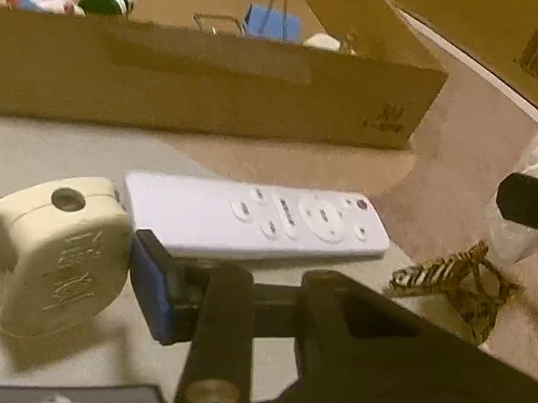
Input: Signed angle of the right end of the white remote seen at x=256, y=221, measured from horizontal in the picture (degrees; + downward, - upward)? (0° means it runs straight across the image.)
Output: 3
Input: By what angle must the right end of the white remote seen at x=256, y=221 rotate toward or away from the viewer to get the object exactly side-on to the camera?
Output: Turn it 37 deg toward the viewer
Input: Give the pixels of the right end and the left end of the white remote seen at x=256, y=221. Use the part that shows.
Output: x=391, y=227 and x=121, y=211
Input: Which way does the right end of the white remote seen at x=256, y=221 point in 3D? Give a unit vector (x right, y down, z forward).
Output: x=0.81, y=0.08, z=0.59
